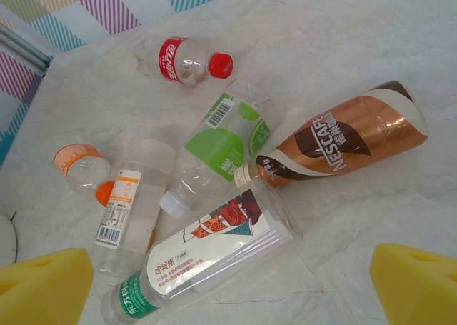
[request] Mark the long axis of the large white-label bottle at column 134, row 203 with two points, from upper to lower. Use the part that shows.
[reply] column 155, row 140 and column 110, row 274
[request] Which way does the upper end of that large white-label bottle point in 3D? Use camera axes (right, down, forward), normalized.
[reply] x=0.21, y=-0.92, z=0.32
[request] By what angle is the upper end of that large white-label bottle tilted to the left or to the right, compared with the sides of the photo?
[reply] right by 18°
